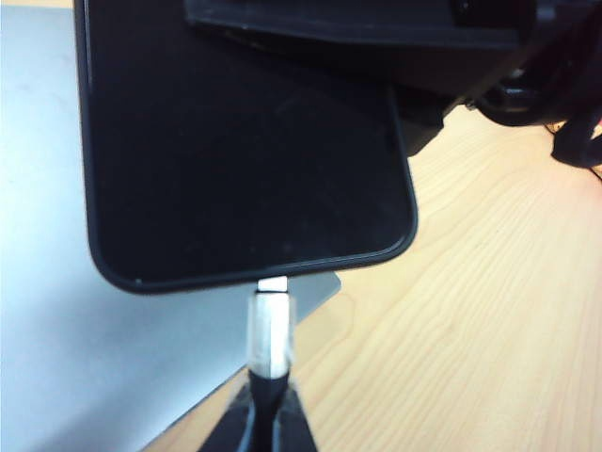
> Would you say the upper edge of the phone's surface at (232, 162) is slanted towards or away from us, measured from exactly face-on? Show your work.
Normal (right, down, forward): x=0.17, y=-0.22, z=-0.96
Result: away from us
